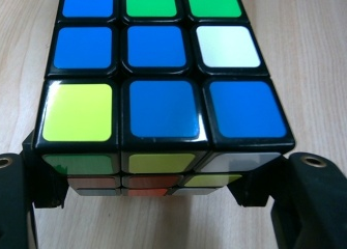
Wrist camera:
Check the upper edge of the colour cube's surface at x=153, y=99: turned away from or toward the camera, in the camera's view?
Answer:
away from the camera
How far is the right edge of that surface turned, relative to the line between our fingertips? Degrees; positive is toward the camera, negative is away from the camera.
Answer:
0
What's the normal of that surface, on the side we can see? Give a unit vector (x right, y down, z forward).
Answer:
x=0.18, y=-0.40, z=-0.90
